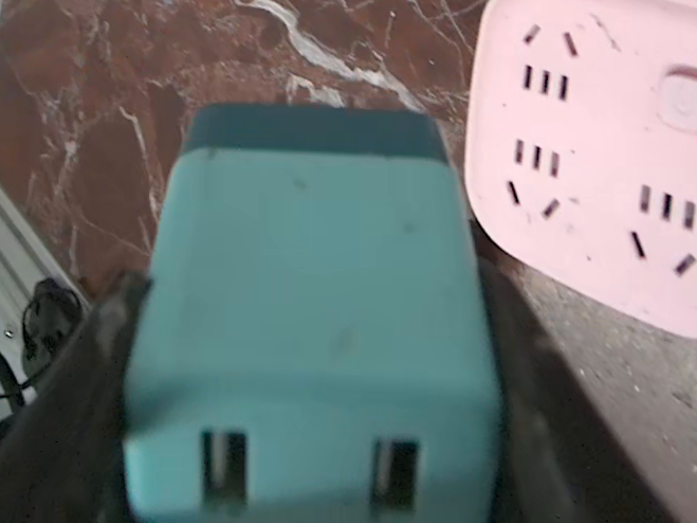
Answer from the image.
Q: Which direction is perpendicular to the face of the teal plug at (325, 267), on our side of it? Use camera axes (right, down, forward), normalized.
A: [0.08, -0.66, -0.75]
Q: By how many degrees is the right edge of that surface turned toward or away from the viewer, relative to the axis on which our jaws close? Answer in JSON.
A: {"direction": "away", "degrees": 2}
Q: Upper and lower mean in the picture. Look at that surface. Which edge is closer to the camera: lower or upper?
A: lower
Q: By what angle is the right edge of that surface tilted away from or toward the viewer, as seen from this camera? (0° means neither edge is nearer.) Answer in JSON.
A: {"direction": "away", "degrees": 5}
